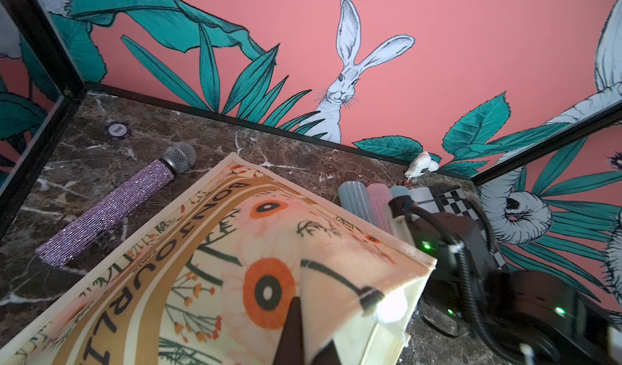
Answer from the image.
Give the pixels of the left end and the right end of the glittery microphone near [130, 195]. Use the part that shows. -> [45, 262] and [191, 146]
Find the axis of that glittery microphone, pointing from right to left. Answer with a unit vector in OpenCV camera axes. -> [-0.51, 0.67, -0.54]
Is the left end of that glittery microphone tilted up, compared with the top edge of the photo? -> No
